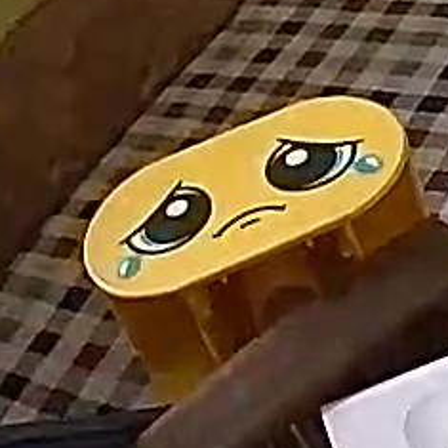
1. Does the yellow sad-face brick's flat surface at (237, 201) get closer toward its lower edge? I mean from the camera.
Yep.
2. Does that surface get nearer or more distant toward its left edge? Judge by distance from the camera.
More distant.
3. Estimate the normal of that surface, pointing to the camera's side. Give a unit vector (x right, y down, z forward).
[-0.35, -0.72, -0.60]
